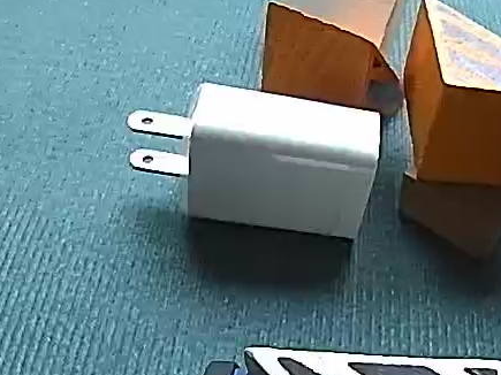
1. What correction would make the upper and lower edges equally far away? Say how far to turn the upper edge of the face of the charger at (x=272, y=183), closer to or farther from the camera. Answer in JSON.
{"turn": "farther", "degrees": 41}
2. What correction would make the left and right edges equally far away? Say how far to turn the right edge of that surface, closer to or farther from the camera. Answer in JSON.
{"turn": "farther", "degrees": 7}
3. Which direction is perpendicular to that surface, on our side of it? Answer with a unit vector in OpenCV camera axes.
x=-0.11, y=0.66, z=-0.74
